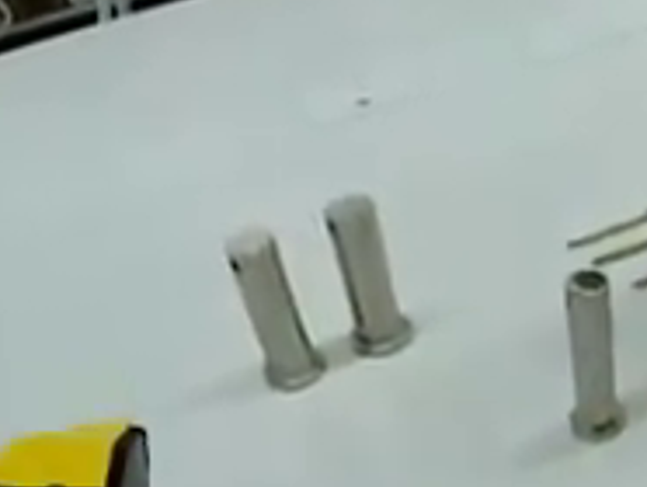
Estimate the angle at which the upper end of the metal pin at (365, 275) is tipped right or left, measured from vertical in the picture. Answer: 15 degrees left
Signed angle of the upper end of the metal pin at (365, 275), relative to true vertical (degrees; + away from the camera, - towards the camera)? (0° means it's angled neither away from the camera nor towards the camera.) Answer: 1
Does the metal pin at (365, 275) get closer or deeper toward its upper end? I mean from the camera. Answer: closer
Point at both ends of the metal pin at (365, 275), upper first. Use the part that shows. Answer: (345, 196) and (387, 354)
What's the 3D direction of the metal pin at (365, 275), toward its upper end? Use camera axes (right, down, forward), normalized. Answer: [-0.23, -0.84, -0.50]
